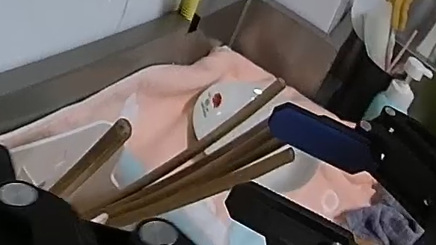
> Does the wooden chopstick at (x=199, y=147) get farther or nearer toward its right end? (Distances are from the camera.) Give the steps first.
Ends: right (x=284, y=82); left (x=108, y=202)
Axis, left to right (right, down, forward): (0.81, -0.53, -0.26)
Result: nearer
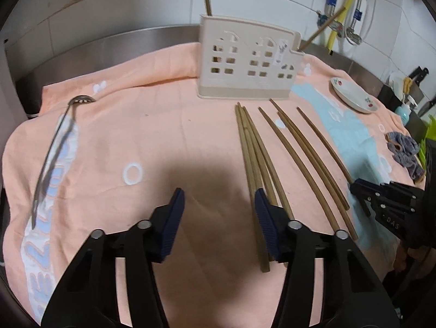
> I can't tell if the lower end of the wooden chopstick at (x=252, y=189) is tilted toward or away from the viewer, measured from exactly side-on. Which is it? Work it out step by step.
Ends: lower (x=263, y=272); upper (x=236, y=105)
Axis, upper to lower (right, down, forward): (0.04, 0.81, -0.58)
Result: toward
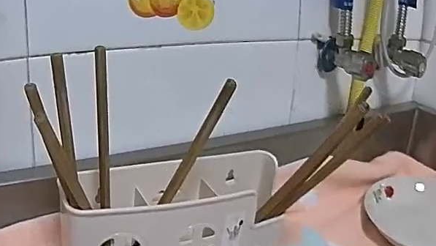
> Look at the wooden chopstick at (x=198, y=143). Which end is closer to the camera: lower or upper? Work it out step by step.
Ends: upper (x=233, y=80); lower (x=161, y=206)
Axis, lower to upper (right, down, forward): (0.48, -0.84, -0.24)
Result: upper
